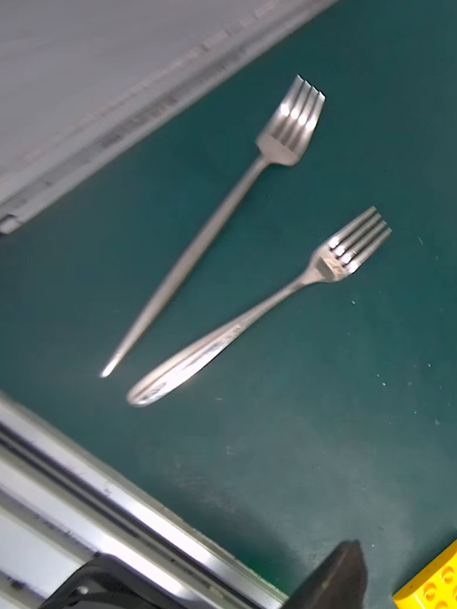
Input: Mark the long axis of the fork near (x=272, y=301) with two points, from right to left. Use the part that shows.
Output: (x=386, y=222) and (x=128, y=402)
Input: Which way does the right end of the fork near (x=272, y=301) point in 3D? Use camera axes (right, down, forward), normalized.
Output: x=0.79, y=-0.61, z=-0.08
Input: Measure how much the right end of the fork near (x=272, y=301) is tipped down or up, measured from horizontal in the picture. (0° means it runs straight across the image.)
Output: 35 deg up
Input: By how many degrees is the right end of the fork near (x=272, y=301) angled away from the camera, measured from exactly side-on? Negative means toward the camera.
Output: -1
